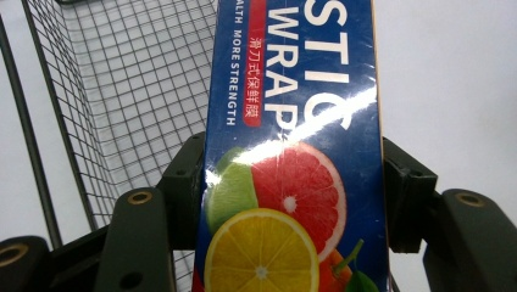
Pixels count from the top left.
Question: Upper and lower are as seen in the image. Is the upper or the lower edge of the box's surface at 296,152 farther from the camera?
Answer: upper

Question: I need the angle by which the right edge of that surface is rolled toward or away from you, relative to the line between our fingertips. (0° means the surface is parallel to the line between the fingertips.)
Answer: 1° away

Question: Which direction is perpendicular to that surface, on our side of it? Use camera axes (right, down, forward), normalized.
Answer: [0.01, -0.25, -0.97]

